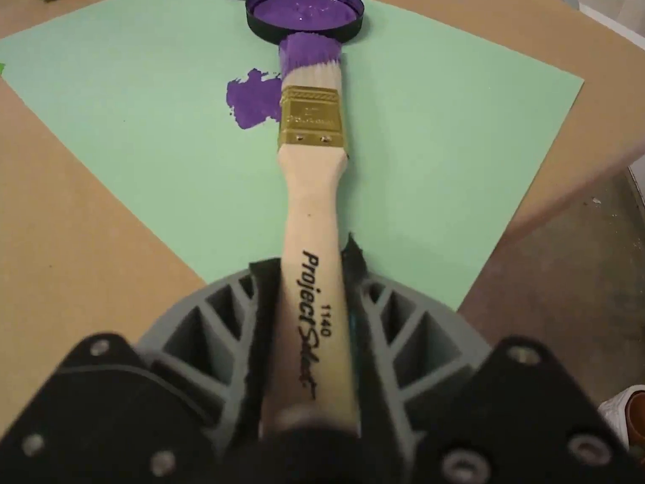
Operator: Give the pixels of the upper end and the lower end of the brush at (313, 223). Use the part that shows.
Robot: (310, 32) and (316, 431)
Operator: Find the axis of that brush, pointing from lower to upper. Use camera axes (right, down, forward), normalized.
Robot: x=-0.03, y=-0.82, z=0.56
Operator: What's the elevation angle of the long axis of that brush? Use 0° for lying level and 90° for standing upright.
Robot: 0 degrees
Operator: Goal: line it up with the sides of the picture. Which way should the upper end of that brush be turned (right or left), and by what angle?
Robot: Turn it 1 degree right
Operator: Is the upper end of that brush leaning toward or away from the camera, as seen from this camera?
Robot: Away
